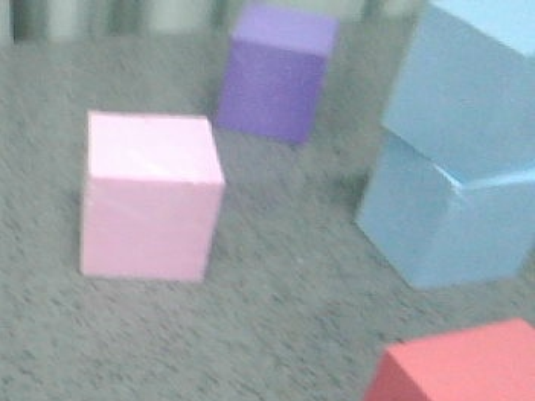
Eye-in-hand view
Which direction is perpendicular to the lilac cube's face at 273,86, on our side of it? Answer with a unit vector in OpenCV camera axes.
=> (-0.17, 0.51, -0.84)
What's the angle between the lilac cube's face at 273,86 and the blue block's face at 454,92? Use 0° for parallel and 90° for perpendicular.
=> 45°
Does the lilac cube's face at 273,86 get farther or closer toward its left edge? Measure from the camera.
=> farther
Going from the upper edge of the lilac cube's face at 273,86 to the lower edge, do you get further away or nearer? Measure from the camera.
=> further away
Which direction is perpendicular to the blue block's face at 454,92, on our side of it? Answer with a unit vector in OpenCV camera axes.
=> (-0.81, 0.20, -0.55)
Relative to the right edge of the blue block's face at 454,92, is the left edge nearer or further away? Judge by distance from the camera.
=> further away
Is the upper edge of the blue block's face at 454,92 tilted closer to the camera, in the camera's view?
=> yes
